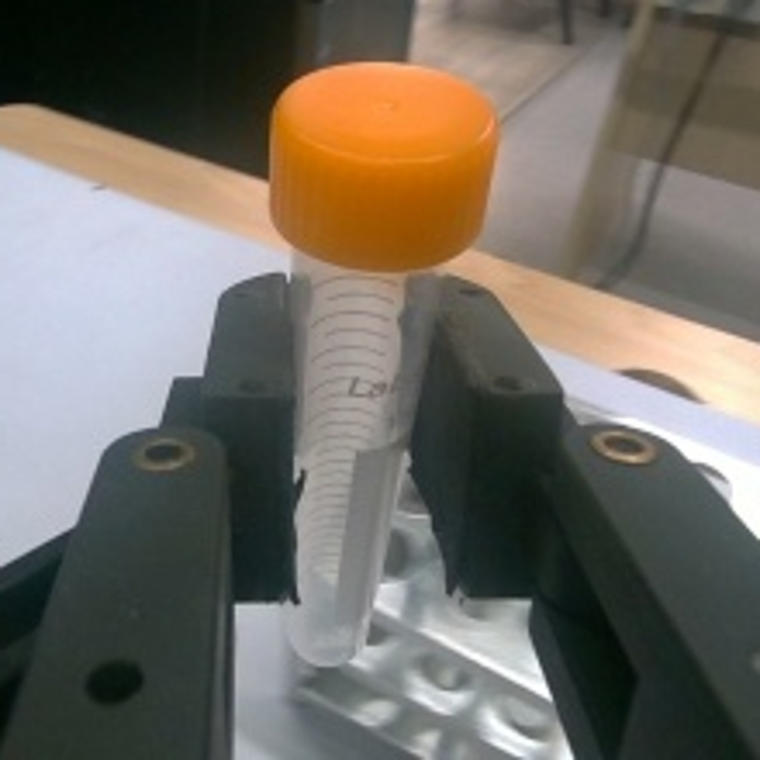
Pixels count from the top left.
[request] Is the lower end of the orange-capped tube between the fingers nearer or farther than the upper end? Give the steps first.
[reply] Ends: lower 331,666; upper 391,65
Axis, upper to lower (right, down, forward): [-0.08, 0.65, 0.75]
Result: Farther.
